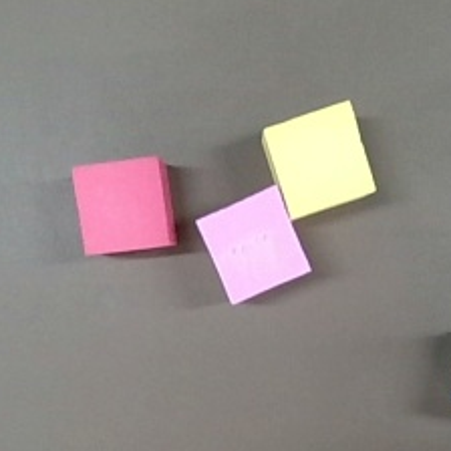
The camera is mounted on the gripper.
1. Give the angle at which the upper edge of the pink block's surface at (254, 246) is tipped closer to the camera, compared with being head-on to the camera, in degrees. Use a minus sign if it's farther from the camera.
-1
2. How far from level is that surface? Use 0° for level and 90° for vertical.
1°
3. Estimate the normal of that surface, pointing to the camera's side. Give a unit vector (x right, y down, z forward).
(-0.02, -0.04, -1.00)
